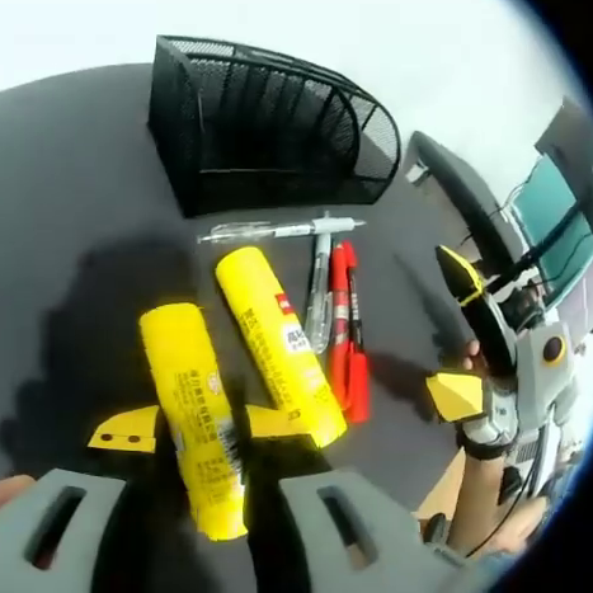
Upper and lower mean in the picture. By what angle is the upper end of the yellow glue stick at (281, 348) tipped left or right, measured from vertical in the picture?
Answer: 26° left
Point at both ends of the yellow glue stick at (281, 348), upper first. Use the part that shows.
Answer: (231, 253) and (326, 445)
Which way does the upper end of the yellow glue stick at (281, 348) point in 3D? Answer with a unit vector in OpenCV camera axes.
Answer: x=-0.49, y=-0.85, z=0.20
